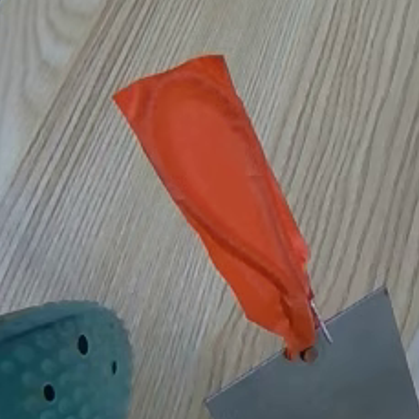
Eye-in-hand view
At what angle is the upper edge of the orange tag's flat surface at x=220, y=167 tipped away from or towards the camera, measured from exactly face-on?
0 deg

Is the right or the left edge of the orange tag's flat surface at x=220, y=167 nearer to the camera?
the left edge

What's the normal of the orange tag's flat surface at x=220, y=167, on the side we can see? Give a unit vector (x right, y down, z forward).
(0.31, 0.04, -0.95)

